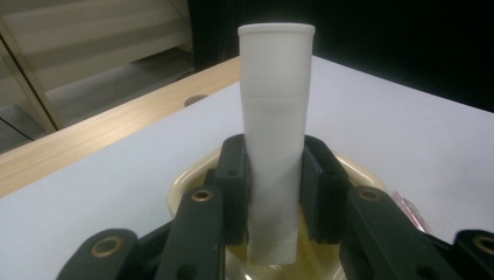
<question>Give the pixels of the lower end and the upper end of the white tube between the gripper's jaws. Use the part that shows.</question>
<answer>(271, 265) and (279, 23)</answer>
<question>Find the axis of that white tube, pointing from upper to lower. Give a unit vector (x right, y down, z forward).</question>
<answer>(0.00, 0.96, 0.28)</answer>
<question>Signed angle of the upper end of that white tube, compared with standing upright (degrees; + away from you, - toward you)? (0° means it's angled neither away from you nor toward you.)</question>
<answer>24</answer>
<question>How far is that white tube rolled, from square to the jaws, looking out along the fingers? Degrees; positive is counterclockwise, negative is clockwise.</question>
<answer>0</answer>
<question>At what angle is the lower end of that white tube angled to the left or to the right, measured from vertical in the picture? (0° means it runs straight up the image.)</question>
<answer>Left by 2°.</answer>
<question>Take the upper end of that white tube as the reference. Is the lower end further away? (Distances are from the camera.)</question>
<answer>Yep.</answer>
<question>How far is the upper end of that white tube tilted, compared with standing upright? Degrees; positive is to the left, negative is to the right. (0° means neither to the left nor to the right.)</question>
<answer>7</answer>
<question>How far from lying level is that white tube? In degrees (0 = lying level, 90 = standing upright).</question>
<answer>65°.</answer>
